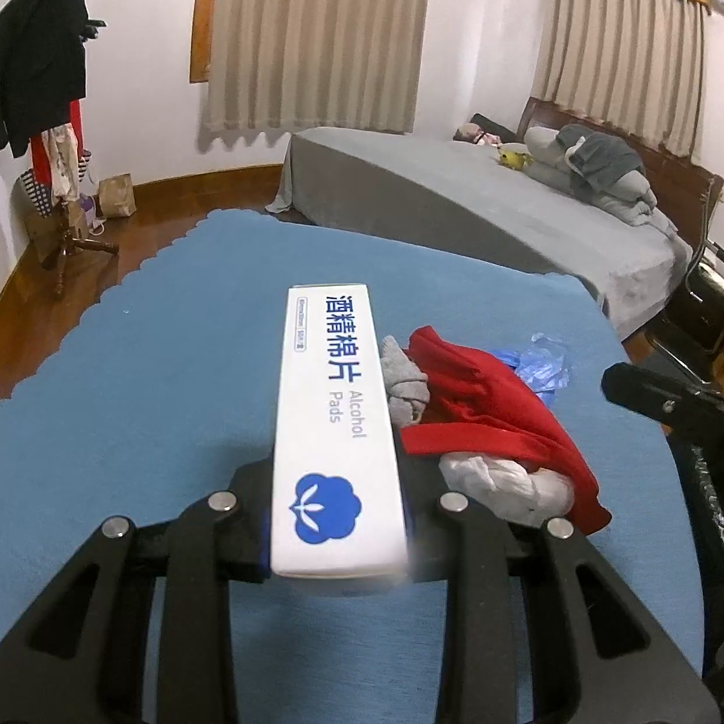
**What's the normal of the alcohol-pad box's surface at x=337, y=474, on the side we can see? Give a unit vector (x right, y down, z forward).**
(0.00, -0.70, -0.71)

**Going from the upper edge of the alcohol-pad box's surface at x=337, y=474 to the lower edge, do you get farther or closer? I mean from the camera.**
Closer.

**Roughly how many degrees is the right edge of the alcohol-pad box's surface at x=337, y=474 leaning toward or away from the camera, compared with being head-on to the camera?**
Toward by 3 degrees.

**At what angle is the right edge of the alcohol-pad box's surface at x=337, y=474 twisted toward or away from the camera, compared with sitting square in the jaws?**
Toward by 4 degrees.

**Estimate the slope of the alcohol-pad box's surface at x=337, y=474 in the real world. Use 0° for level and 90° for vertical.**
8 degrees.

